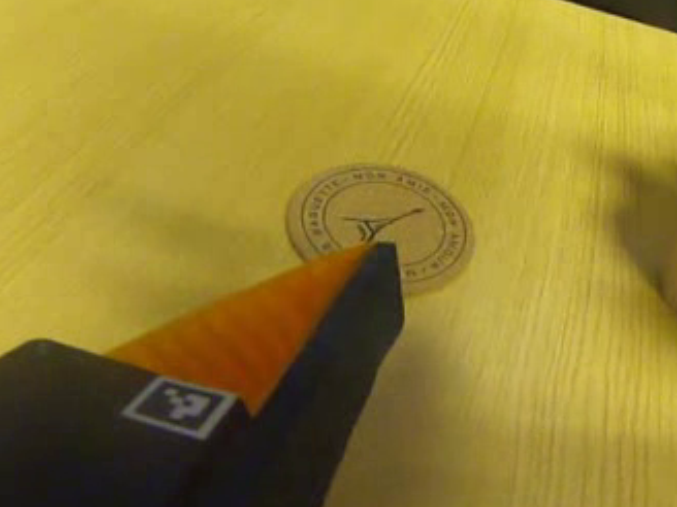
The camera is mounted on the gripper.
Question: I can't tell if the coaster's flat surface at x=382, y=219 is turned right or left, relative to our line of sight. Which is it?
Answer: right

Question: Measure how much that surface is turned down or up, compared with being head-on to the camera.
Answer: up by 38°

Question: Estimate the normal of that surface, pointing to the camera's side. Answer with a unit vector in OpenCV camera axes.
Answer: [0.10, -0.56, -0.82]

